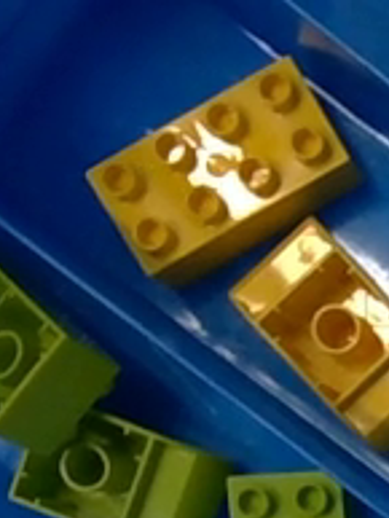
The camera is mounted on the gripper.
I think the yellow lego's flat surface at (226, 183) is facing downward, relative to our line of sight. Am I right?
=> No
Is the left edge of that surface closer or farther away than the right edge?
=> Farther away
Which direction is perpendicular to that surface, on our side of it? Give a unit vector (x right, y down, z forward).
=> [-0.35, -0.23, -0.91]
